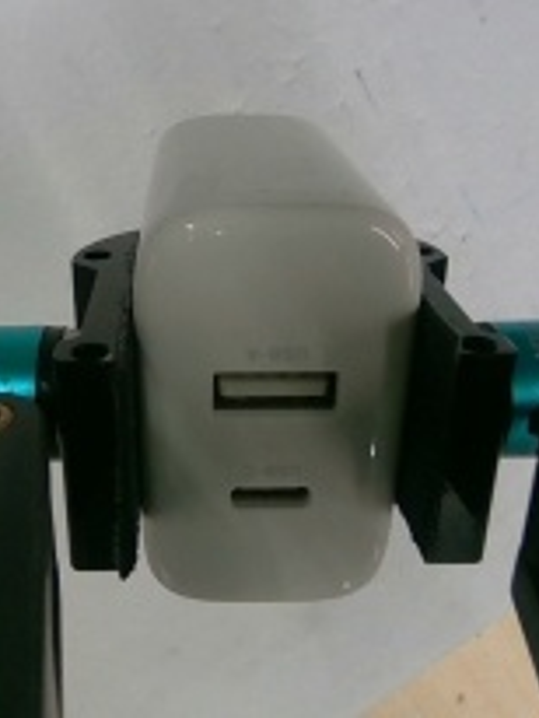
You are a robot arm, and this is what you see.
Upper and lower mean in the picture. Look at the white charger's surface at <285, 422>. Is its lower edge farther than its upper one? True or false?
True

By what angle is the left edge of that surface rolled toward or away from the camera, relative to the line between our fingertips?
0°

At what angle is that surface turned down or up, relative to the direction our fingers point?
1° down

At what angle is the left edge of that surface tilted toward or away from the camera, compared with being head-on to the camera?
9° toward the camera

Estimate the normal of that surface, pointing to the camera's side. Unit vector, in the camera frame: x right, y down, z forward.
x=0.12, y=0.39, z=-0.91

